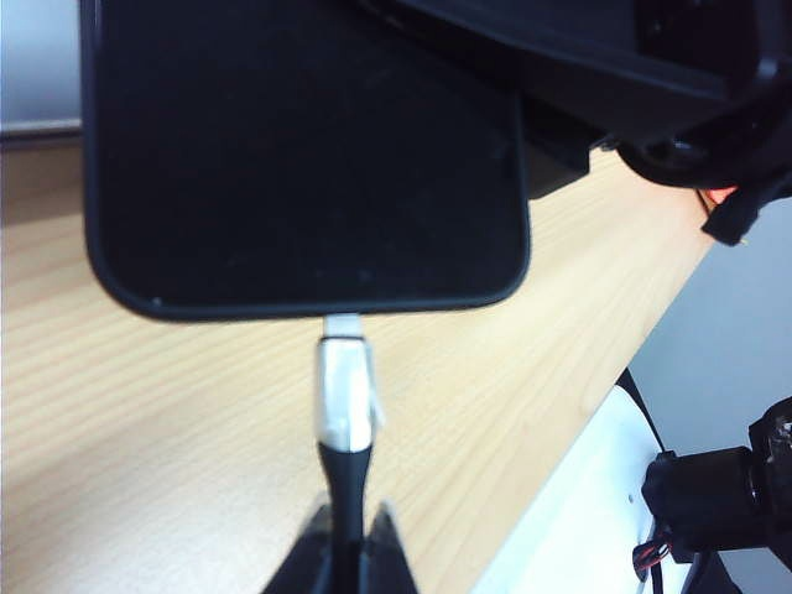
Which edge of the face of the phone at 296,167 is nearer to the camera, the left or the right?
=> the left edge
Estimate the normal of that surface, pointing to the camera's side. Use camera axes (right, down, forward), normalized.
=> (0.41, -0.04, -0.91)
